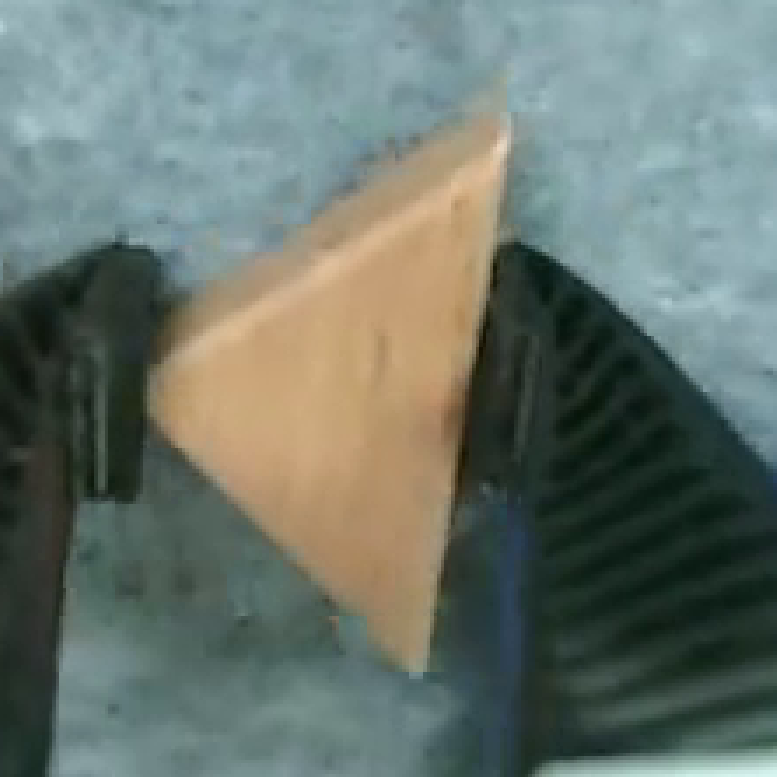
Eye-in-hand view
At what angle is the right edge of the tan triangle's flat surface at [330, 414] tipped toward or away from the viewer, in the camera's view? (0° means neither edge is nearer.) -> Toward by 5 degrees.
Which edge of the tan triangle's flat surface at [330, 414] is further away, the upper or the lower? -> Lower.
